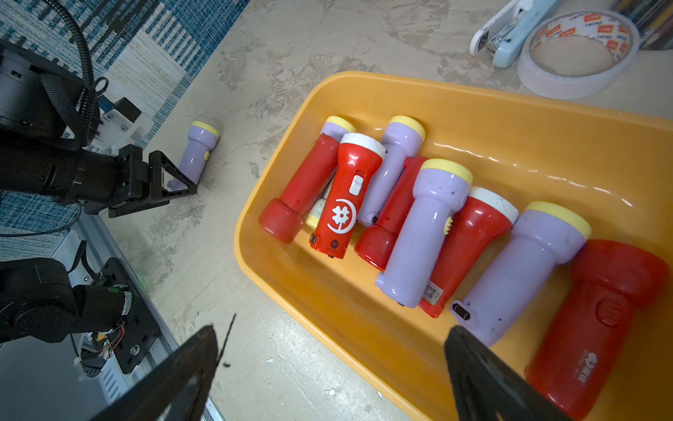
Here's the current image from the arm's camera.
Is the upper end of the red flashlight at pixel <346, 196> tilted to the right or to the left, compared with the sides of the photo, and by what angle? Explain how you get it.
Ends: upper <365, 135>; lower <327, 255>
Result: Right by 17 degrees
